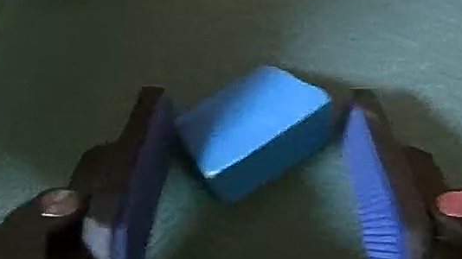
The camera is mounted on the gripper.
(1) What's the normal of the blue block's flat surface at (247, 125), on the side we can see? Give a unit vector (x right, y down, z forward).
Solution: [-0.33, -0.67, -0.67]
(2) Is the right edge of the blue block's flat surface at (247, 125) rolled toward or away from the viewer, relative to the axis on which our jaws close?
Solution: Toward the viewer.
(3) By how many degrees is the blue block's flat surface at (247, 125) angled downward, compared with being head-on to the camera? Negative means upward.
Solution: -45
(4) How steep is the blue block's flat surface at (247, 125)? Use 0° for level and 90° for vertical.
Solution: 26°.
